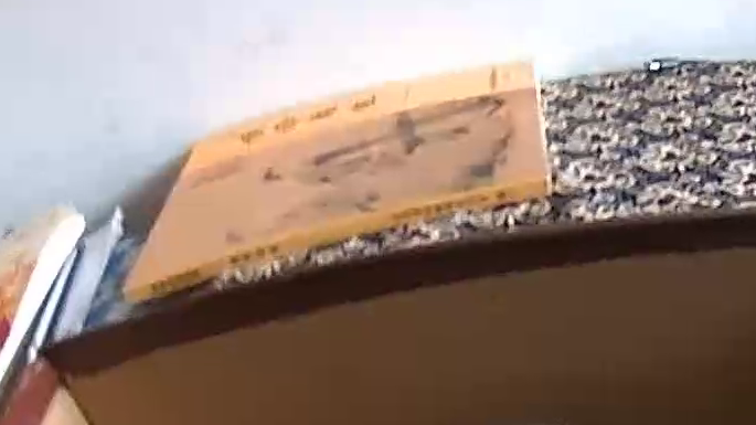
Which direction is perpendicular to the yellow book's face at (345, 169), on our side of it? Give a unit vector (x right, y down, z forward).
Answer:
x=-0.27, y=-0.82, z=-0.50
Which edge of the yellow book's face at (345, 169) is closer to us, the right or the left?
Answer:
The right edge.
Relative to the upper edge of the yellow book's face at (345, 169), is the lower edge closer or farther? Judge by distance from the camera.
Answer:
Closer.
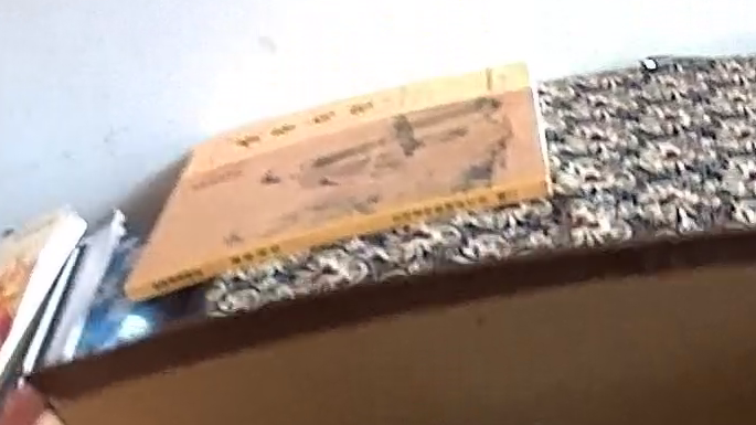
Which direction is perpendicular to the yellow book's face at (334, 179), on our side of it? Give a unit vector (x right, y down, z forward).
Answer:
x=-0.31, y=-0.81, z=-0.50
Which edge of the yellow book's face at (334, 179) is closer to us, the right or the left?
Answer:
The right edge.
